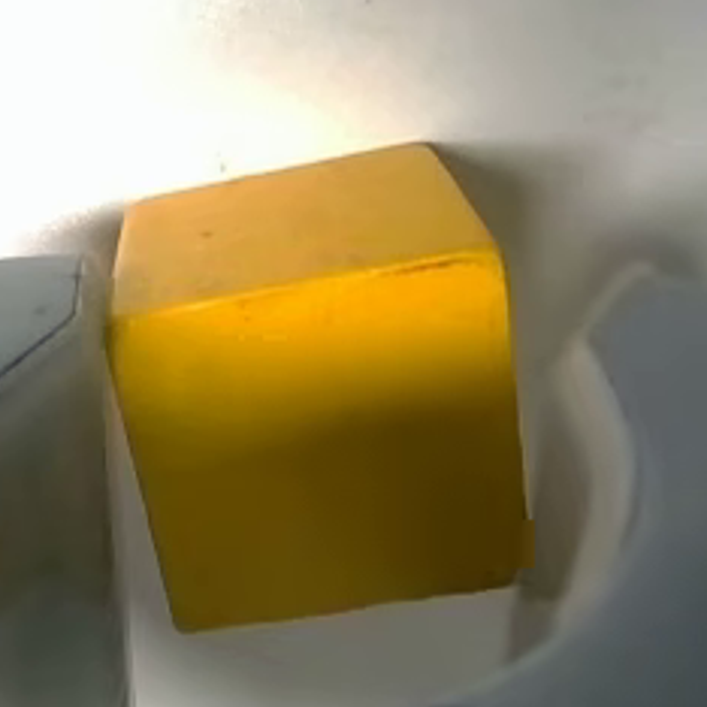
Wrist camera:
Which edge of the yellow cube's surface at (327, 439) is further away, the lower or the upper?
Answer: The lower edge
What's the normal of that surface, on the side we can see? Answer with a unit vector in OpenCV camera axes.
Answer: x=0.14, y=0.34, z=-0.93
